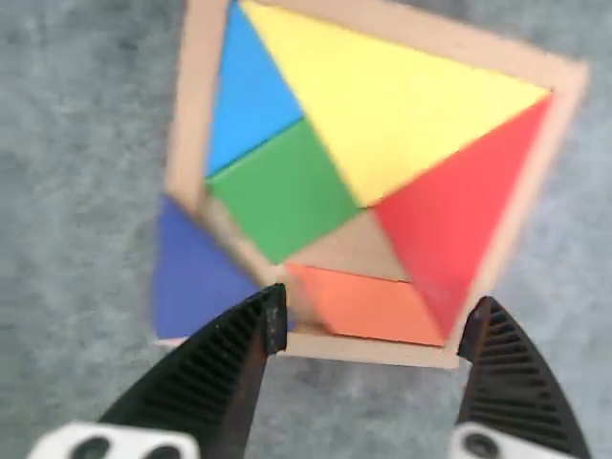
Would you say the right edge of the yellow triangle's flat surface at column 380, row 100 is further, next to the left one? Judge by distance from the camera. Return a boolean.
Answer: true
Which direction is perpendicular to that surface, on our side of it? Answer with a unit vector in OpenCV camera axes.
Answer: (0.19, 0.38, -0.91)
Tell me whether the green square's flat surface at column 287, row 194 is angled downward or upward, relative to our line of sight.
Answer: downward
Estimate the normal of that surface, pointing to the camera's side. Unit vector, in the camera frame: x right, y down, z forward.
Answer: (0.20, 0.36, -0.91)
